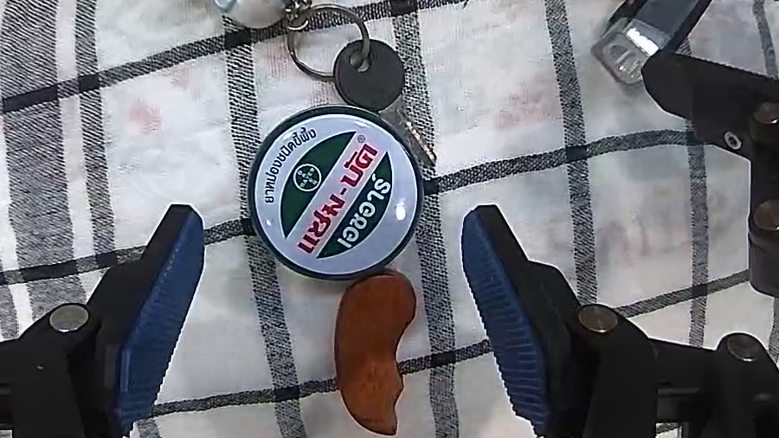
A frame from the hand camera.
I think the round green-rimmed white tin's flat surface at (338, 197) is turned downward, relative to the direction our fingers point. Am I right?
No.
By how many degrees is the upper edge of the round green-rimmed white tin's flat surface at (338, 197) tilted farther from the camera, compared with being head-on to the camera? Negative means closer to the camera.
-6
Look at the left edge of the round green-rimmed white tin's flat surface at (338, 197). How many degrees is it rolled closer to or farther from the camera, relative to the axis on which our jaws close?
1° farther.
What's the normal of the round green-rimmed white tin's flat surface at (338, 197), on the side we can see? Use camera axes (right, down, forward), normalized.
x=0.11, y=0.14, z=-0.98
